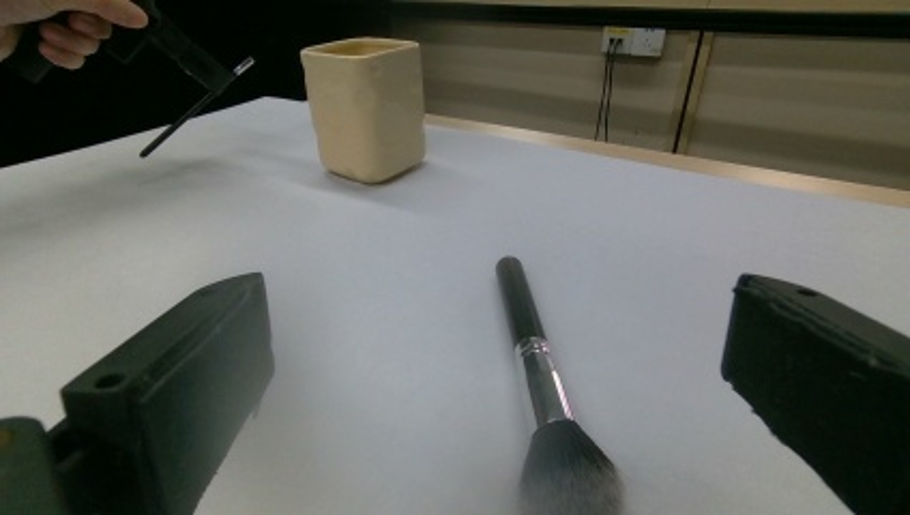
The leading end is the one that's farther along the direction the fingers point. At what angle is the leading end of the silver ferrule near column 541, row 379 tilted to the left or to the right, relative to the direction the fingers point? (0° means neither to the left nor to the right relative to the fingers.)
5 deg left.
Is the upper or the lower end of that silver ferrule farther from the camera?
Upper.
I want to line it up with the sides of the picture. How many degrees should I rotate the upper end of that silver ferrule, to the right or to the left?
Turn it 18 deg right.
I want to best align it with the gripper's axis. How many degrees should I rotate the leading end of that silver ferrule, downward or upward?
Turn it 13 deg down.
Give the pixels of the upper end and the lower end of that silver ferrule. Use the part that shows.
column 528, row 338 and column 556, row 423
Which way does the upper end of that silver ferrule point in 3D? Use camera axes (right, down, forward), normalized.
(-0.09, -0.52, 0.85)
